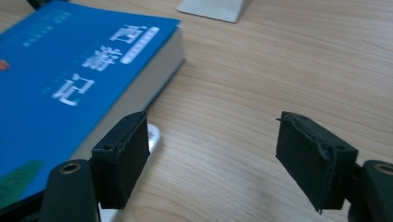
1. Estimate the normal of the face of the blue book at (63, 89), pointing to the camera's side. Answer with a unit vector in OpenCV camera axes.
(-0.12, -0.57, -0.82)
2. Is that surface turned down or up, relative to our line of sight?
Up
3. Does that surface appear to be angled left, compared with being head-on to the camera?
Yes
